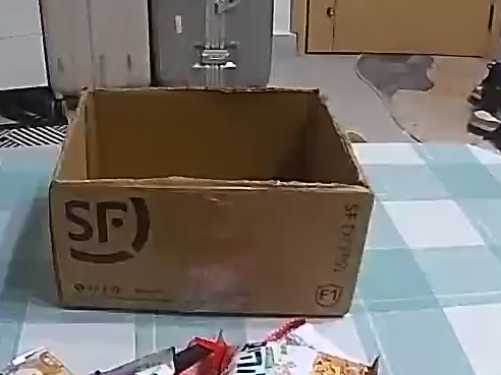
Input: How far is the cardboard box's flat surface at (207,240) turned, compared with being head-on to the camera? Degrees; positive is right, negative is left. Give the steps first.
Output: Normal (right, down, forward): (0.06, 0.46, -0.89)
Result: 0
